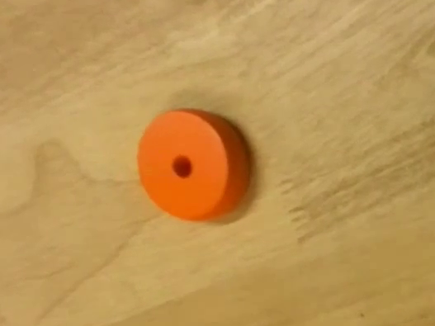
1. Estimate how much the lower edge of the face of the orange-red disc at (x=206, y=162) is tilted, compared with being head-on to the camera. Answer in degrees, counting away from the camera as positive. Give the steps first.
Normal (right, down, forward): (-0.62, 0.00, -0.78)
Result: 0
